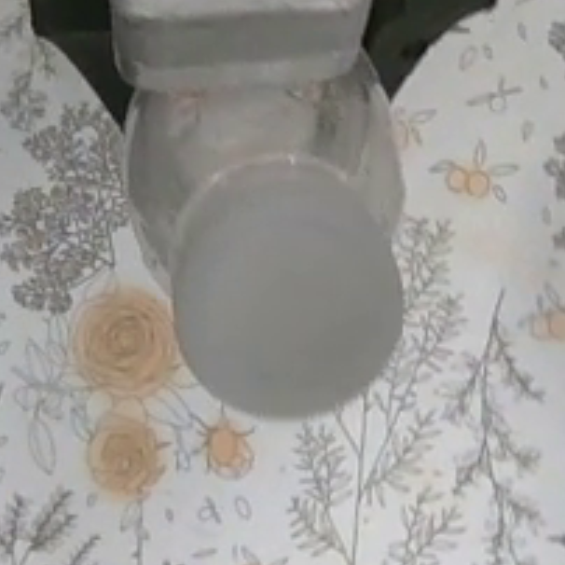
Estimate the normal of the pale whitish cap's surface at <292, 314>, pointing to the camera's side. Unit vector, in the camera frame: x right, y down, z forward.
(0.06, 0.27, -0.96)

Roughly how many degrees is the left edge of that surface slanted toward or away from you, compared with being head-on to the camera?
4° toward me

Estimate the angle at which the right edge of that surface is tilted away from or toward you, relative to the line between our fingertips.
4° away from me

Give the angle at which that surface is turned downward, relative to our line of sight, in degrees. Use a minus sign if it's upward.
17

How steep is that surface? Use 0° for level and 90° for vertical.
11°

